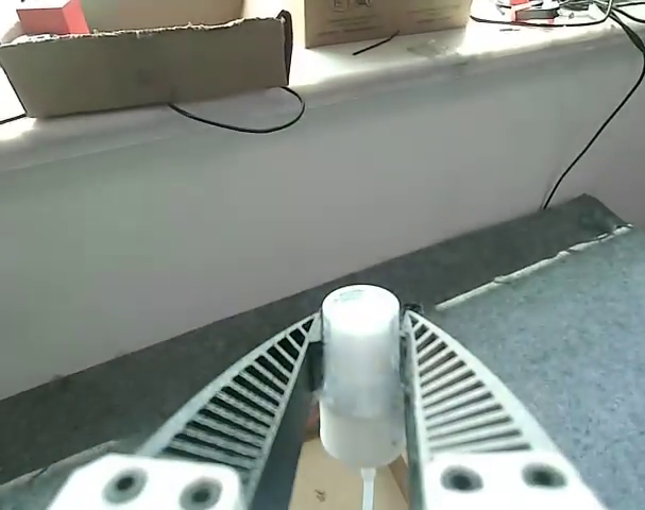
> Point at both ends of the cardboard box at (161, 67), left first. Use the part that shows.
(8, 88) and (294, 51)
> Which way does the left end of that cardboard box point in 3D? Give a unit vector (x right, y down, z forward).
(-0.97, 0.20, -0.14)
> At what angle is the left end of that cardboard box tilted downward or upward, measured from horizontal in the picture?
downward by 7°
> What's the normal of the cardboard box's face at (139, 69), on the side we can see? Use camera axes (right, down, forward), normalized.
(0.24, 0.79, -0.56)
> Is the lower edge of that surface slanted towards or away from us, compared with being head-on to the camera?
away from us
